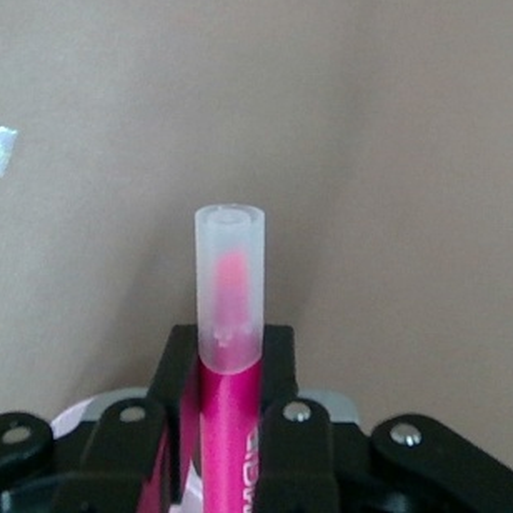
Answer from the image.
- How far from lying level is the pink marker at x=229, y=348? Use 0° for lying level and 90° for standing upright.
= 16°
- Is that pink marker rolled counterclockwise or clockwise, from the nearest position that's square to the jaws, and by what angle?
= clockwise by 2°
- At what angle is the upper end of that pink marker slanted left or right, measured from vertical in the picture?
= right by 1°
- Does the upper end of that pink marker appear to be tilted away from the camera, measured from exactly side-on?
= no
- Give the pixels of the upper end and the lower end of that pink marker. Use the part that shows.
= x=231, y=205 and x=227, y=512
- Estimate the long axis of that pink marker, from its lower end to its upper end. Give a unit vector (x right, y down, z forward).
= x=0.02, y=-0.94, z=-0.35
